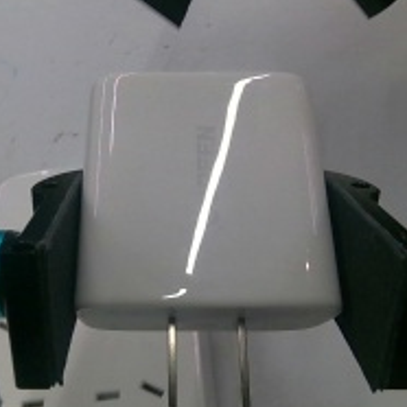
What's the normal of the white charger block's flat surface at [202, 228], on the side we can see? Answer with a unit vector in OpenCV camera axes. [0.06, -0.30, -0.95]
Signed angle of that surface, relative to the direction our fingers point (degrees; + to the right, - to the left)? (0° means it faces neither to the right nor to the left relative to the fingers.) -2
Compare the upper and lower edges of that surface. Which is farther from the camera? Upper
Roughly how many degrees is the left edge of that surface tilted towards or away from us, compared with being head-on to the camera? 3° towards
